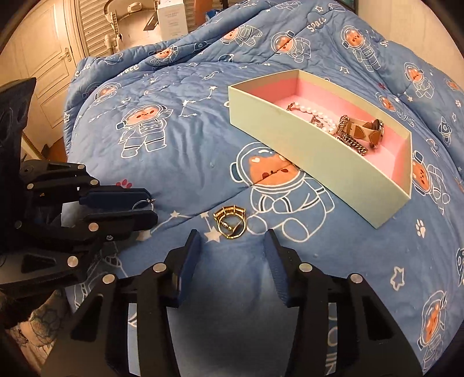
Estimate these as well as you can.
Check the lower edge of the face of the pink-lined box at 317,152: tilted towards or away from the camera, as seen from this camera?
away from the camera

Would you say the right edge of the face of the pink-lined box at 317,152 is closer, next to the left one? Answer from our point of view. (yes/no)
yes

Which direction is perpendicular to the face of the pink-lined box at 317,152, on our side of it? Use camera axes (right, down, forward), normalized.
[-0.74, 0.54, -0.39]

